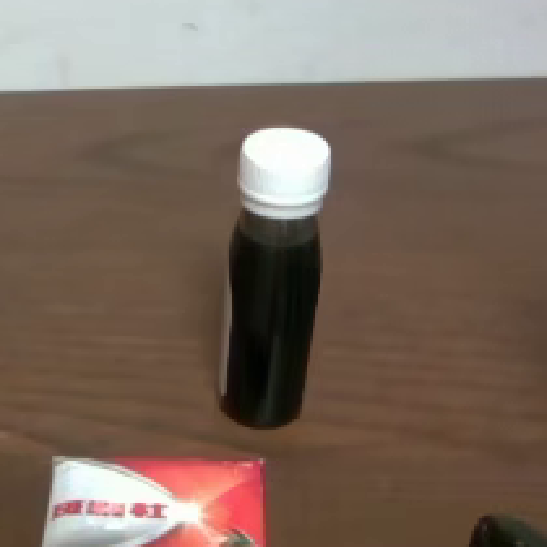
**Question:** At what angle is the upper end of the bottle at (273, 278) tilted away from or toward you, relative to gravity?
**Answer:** away from me by 3 deg

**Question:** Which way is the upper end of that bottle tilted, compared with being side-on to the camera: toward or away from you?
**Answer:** toward me

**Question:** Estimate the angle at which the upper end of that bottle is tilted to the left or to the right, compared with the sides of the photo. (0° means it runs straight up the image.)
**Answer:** to the right by 8 deg

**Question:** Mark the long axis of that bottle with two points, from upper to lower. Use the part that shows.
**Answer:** (294, 128) and (252, 426)

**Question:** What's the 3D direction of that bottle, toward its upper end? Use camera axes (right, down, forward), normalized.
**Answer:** (0.11, -0.84, -0.53)

